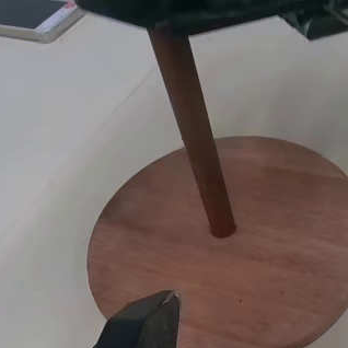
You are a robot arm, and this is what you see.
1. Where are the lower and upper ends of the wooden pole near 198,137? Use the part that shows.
225,236 and 167,25
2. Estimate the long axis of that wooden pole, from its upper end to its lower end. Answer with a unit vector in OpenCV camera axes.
x=0.24, y=0.67, z=0.70
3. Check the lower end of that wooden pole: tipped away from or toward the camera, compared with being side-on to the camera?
Away
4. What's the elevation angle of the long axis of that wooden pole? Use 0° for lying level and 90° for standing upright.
85 deg
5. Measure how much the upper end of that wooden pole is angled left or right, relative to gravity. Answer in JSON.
{"direction": "right", "degrees": 1}
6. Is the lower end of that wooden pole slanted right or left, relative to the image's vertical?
Right
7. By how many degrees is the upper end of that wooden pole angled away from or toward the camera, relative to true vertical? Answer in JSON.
{"direction": "toward", "degrees": 5}
